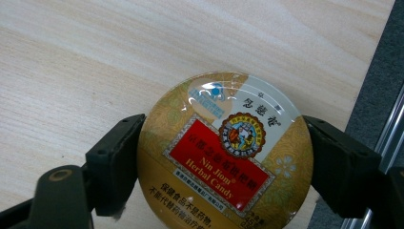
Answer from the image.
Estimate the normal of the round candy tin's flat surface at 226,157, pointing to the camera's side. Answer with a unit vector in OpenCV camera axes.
[0.00, 0.00, -1.00]
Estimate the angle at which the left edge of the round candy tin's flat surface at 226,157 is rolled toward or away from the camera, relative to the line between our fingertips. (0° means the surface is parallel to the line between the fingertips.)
0°
